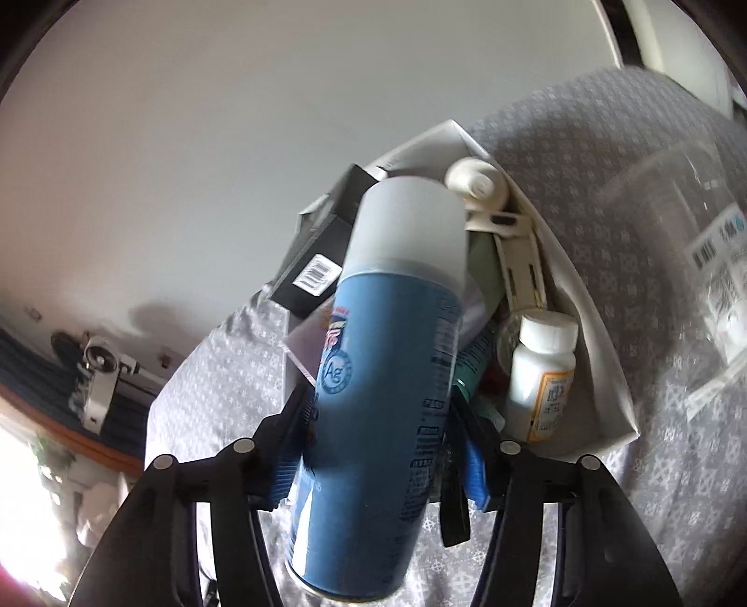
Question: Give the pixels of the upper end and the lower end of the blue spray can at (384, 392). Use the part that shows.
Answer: (421, 177) and (339, 599)

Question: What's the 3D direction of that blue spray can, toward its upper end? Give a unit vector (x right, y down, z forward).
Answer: (0.19, -0.95, 0.26)

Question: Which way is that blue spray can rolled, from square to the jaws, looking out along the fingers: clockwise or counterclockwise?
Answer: Clockwise.

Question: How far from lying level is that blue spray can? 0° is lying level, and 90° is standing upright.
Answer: 9°.

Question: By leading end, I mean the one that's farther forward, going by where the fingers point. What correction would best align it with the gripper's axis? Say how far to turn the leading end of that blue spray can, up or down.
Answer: Turn it down by 62°.

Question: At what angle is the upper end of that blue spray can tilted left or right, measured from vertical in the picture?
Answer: Right by 11°.

